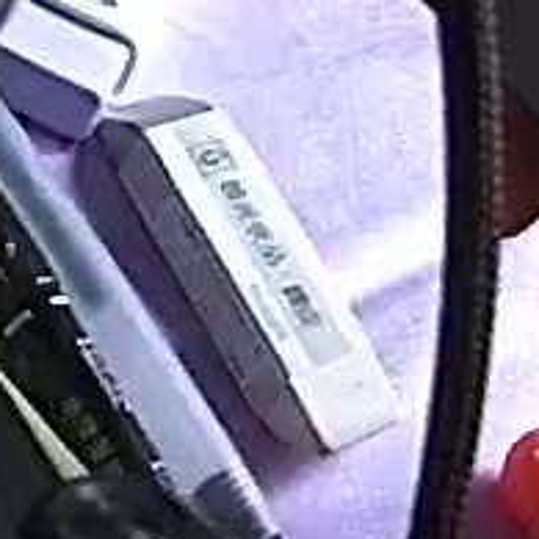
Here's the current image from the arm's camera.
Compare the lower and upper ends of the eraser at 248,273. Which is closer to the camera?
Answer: the lower end
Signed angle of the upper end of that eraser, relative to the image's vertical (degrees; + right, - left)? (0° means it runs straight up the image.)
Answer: -31
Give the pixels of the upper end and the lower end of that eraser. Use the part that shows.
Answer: 135,93 and 353,454
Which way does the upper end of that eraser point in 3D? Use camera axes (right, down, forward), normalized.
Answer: x=-0.53, y=-0.79, z=0.33
